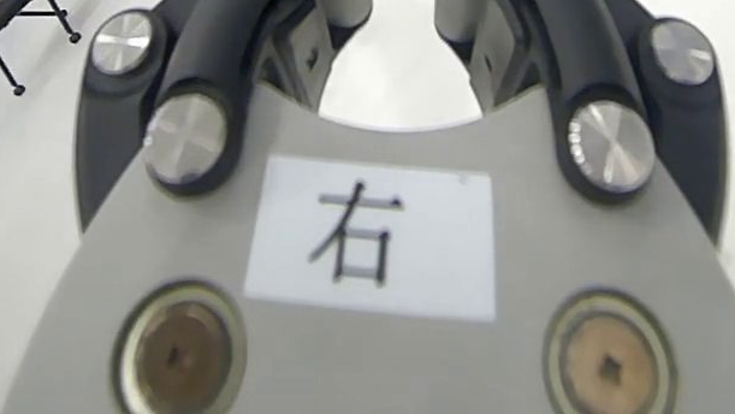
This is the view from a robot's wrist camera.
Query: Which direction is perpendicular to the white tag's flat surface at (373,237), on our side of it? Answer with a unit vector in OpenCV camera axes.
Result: x=0.02, y=-0.16, z=-0.99
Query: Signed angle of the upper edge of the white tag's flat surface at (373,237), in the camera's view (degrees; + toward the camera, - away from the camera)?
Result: -7
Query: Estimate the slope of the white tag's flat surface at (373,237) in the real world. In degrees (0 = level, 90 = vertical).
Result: 48°
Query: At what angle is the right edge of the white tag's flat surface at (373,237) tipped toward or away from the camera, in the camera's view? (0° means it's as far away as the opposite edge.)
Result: away from the camera by 2°
